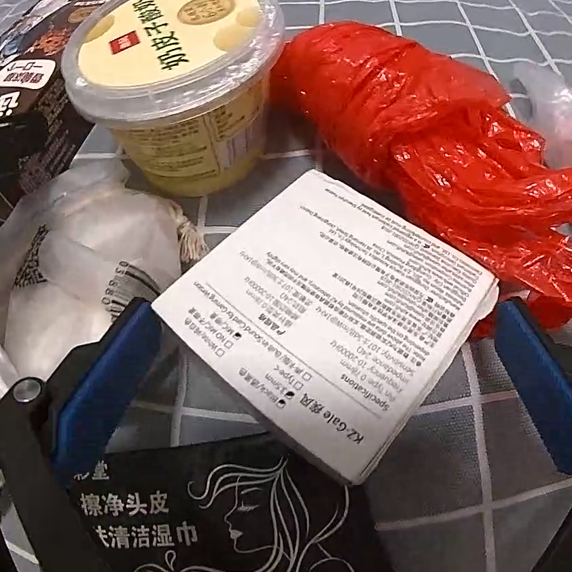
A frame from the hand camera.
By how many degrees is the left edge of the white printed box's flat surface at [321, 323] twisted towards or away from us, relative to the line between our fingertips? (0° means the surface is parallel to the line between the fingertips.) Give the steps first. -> Normal (right, down, forward): [-0.10, -0.47, -0.87]
Line between the fingertips: [0.99, 0.01, -0.10]
Result: Away by 1°
